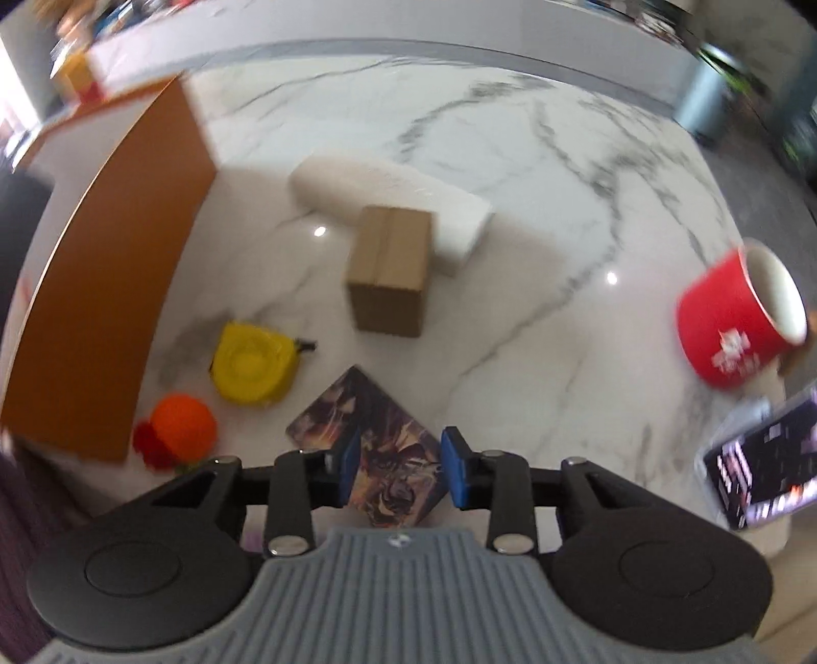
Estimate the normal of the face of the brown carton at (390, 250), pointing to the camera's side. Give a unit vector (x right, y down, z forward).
x=0.01, y=-0.42, z=-0.91
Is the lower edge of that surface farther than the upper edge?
nope
